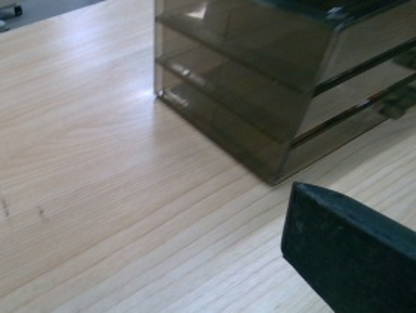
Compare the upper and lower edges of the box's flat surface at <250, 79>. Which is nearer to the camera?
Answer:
upper
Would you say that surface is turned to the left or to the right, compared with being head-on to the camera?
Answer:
left
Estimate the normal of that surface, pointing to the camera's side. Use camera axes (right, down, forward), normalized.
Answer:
(-0.73, 0.37, -0.57)
